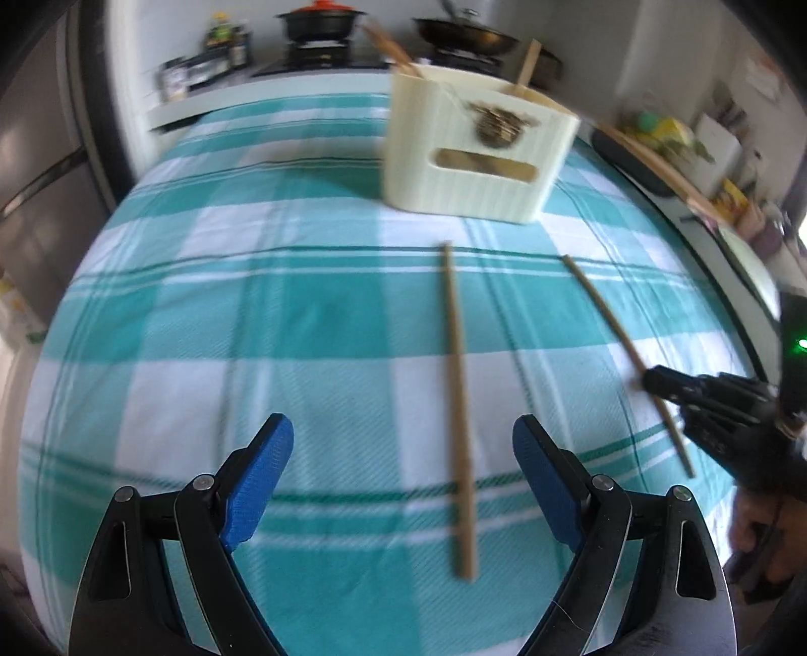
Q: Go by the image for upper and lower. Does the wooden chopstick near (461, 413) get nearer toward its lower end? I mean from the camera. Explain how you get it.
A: Ends: lower (465, 581); upper (445, 242)
Axis, upper to lower (right, down, forward): [-0.02, 0.82, -0.58]
Result: Yes.
